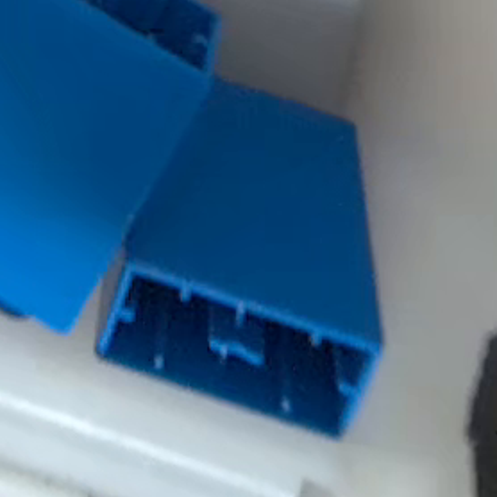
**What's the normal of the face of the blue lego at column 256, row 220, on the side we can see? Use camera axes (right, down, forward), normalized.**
(0.28, -0.71, -0.65)

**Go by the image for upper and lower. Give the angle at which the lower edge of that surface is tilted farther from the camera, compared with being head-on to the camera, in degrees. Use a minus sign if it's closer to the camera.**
-49

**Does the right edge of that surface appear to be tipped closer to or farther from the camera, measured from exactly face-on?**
Farther.

